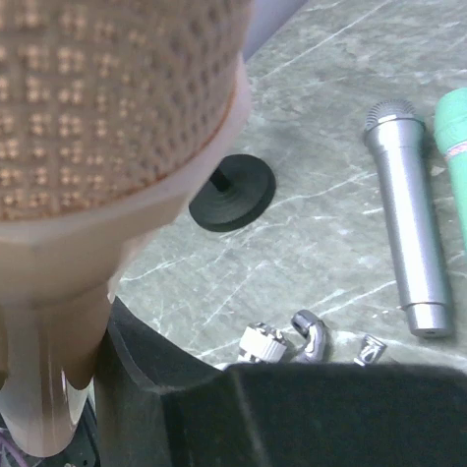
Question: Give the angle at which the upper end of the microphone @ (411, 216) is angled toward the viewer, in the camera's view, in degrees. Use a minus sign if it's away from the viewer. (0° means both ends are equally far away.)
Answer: -28

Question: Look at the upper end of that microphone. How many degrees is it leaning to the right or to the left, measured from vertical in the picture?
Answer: 12° left

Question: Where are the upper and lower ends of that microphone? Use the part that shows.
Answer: (386, 100) and (436, 337)

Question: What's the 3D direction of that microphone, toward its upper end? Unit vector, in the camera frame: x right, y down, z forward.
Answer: (-0.01, -0.90, 0.45)

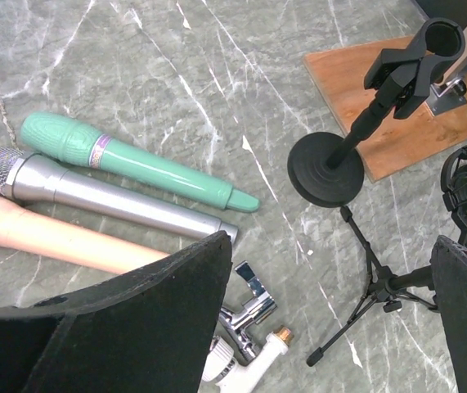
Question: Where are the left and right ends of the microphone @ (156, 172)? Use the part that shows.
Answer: (22, 125) and (258, 206)

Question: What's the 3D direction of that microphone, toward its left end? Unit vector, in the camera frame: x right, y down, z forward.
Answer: (-0.94, -0.34, -0.07)

